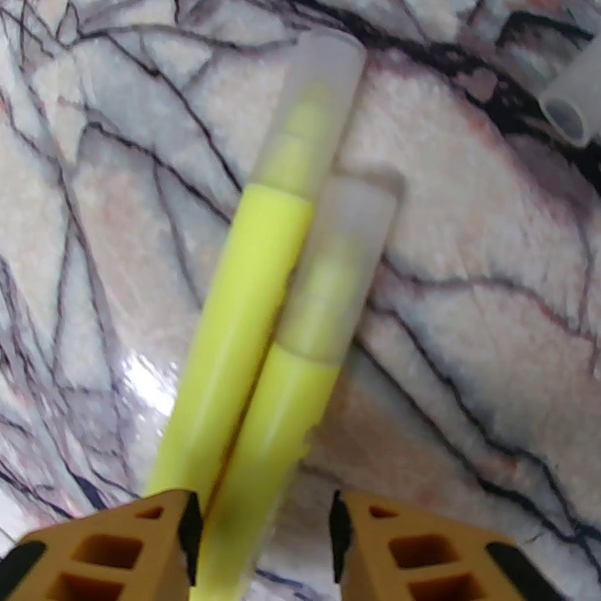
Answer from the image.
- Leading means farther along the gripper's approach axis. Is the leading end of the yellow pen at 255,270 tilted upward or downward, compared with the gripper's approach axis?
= Upward
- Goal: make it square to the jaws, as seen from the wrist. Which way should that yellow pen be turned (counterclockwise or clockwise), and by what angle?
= Turn it 23 degrees counterclockwise
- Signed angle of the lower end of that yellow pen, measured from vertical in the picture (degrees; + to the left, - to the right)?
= 19
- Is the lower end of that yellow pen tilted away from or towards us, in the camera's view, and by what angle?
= 1 degree away from us
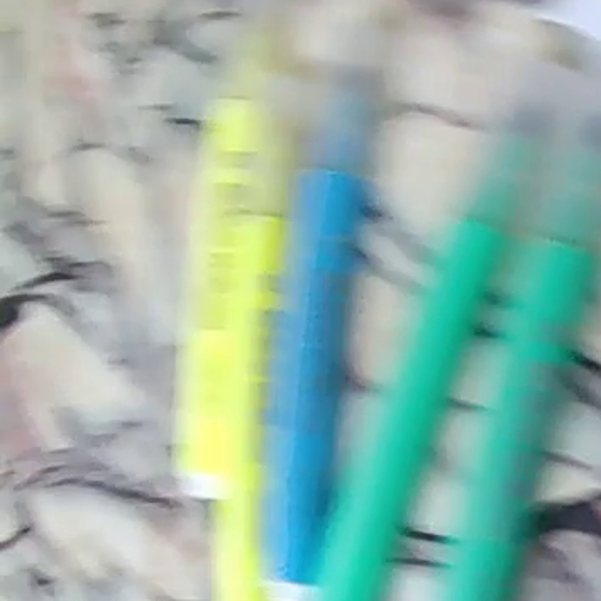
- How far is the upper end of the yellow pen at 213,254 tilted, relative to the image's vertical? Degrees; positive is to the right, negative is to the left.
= 8
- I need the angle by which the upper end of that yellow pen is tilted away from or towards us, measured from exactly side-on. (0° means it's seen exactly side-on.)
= 7 degrees away from us
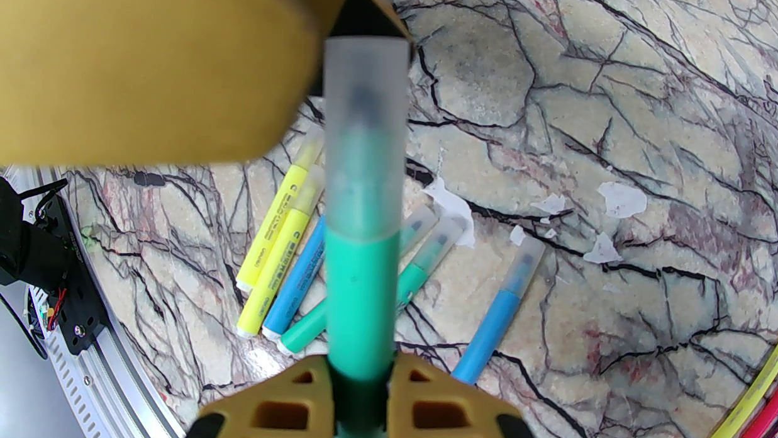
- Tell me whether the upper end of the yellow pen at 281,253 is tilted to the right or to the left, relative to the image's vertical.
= To the right
